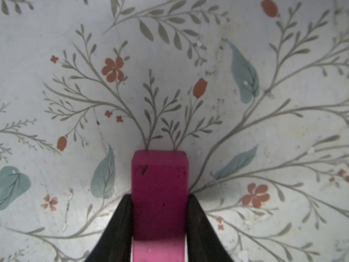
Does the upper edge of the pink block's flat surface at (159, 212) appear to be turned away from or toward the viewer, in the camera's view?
toward the viewer
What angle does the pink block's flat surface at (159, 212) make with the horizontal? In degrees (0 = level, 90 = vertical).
2°
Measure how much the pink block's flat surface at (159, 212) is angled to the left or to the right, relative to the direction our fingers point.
to the left by 1°
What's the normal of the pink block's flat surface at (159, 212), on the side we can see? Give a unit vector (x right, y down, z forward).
[0.05, 0.23, -0.97]
